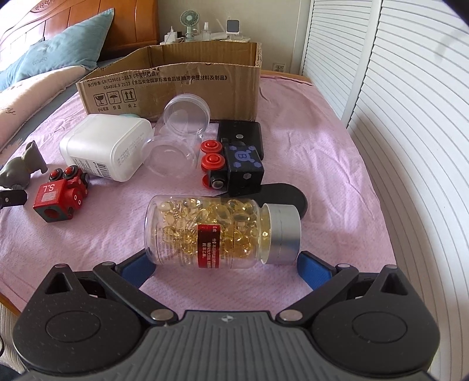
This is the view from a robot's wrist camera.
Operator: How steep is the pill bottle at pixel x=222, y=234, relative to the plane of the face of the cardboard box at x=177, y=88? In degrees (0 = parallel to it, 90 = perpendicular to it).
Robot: 6 degrees
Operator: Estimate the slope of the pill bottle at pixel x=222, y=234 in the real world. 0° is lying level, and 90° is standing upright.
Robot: 6 degrees
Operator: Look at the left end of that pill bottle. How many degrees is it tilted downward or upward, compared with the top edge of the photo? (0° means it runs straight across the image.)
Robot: 3 degrees upward
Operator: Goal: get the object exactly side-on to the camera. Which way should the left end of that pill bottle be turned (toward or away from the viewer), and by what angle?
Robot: turn it 6 degrees away from the viewer
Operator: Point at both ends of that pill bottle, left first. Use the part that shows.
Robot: x=144, y=228 and x=300, y=237
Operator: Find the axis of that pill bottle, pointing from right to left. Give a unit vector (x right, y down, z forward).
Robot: (-0.99, -0.08, -0.12)
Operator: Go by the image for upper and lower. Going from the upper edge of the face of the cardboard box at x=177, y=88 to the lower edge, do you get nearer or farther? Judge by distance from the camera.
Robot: farther
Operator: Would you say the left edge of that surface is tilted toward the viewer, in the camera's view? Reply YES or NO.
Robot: NO
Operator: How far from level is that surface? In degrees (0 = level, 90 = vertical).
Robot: 90 degrees
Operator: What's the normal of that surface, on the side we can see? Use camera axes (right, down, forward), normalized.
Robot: (-0.08, 0.73, -0.68)
